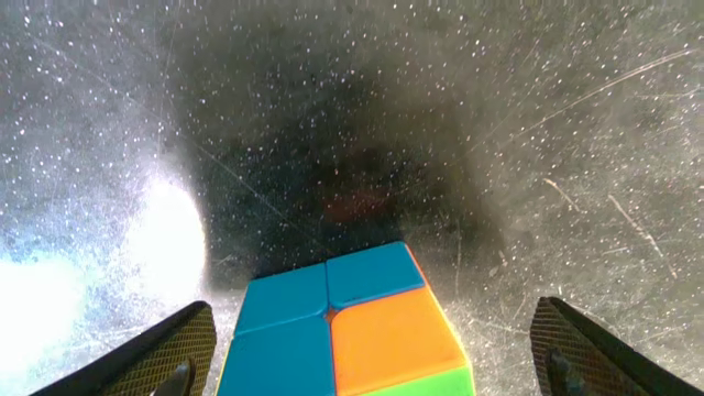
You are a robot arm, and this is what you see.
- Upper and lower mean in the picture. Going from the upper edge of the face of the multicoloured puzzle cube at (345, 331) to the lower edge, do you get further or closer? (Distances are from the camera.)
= closer
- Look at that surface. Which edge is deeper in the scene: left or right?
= the left edge
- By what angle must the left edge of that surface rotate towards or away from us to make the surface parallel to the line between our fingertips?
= turn it towards us by 16 degrees
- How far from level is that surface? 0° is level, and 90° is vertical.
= 89 degrees
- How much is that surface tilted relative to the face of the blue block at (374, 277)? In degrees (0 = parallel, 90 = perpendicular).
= 1 degree
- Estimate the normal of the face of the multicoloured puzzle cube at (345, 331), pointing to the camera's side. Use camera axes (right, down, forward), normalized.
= (-0.25, -0.90, -0.36)
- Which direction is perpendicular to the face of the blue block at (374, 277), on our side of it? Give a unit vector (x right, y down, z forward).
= (-0.24, -0.91, -0.34)
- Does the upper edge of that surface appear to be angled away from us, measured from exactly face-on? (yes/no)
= yes
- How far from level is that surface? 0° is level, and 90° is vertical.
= 90 degrees
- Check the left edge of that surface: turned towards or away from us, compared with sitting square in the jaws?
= away from us
